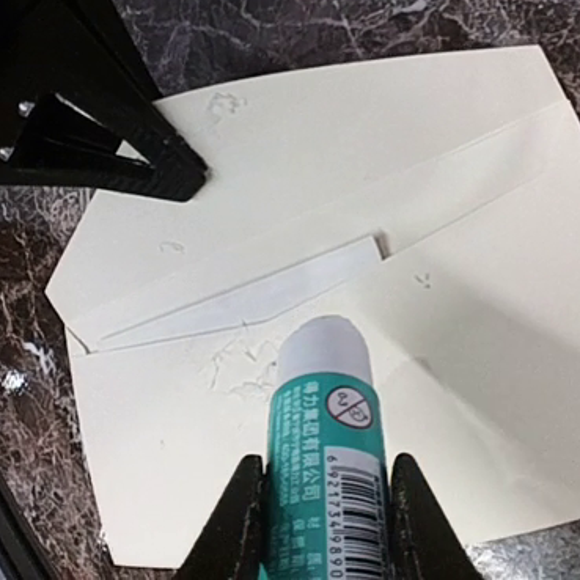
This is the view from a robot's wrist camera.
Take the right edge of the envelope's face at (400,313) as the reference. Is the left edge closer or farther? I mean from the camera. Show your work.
Normal (right, down, forward): x=-0.50, y=-0.03, z=-0.86
Result: Farther.
